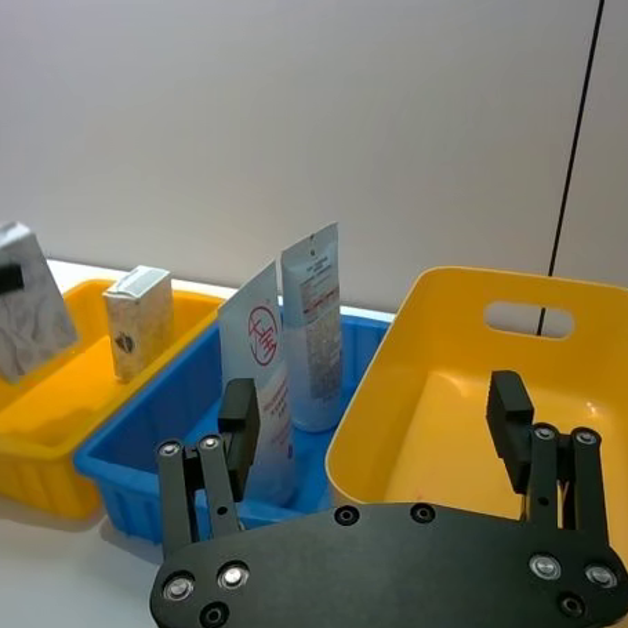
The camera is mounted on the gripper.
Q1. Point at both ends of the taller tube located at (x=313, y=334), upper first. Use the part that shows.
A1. (x=309, y=224) and (x=317, y=444)

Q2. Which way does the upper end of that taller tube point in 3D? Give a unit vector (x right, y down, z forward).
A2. (-0.03, -0.90, -0.44)

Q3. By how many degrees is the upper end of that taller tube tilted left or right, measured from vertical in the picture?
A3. 2 deg left

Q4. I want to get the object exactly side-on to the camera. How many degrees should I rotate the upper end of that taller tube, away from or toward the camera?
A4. Turn it 29 deg away from the camera

